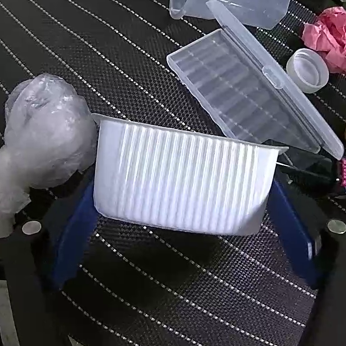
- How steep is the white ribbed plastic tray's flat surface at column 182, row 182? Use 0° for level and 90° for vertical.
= 15 degrees.
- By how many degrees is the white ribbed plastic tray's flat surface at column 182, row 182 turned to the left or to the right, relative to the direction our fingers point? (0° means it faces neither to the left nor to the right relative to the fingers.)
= Right by 3 degrees.
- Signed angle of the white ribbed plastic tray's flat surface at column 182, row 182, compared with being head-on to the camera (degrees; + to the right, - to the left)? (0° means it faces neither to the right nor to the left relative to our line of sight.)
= 3
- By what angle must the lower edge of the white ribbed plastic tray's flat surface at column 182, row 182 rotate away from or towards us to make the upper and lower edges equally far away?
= Turn it towards us by 8 degrees.
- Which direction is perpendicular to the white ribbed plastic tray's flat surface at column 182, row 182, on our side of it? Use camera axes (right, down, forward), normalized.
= x=0.02, y=0.10, z=-0.99
